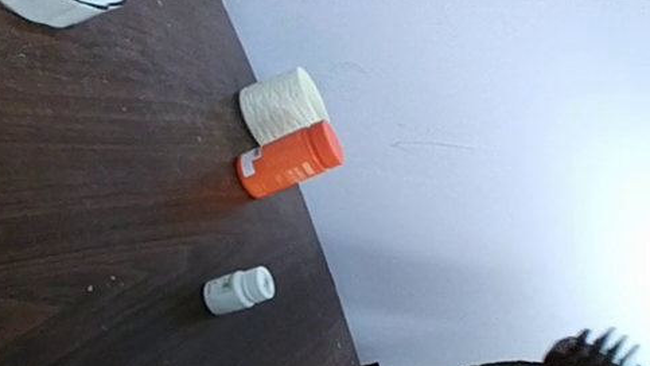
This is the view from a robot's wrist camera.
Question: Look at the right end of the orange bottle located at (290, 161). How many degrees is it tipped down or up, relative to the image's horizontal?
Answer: 25 degrees up

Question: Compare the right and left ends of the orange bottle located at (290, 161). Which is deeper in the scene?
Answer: the left end

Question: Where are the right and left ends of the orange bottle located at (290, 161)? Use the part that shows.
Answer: (338, 139) and (242, 183)

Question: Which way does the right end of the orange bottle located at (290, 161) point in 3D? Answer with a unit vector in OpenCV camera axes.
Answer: [0.89, -0.38, -0.27]

